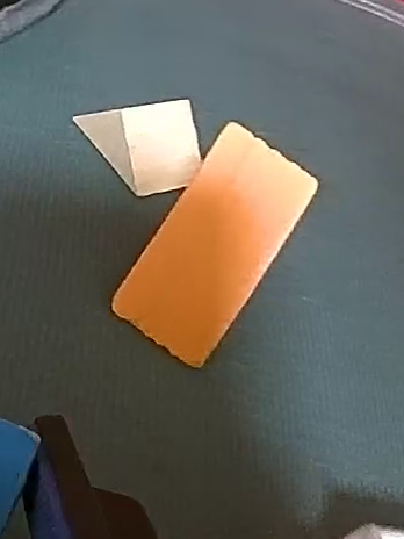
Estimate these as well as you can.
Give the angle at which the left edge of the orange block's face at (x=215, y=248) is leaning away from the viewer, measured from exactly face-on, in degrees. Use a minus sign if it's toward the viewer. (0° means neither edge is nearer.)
-3

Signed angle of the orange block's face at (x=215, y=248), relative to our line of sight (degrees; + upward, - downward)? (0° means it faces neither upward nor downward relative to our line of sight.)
4

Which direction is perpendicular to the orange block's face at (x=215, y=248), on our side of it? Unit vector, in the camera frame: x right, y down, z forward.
[0.03, -0.03, -1.00]

